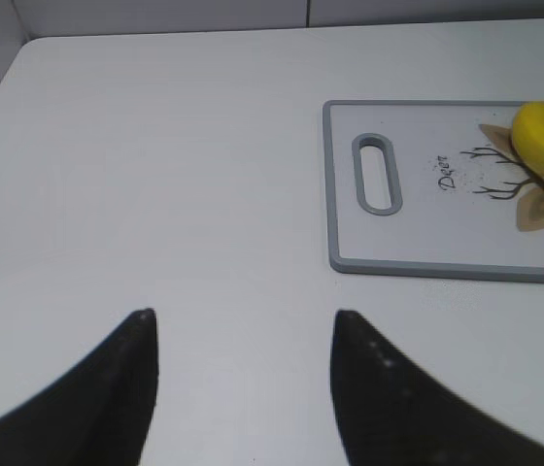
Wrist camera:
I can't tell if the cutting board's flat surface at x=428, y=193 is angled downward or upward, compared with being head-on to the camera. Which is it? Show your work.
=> Normal (right, down, forward): (-0.01, -0.61, -0.79)
Result: Upward.
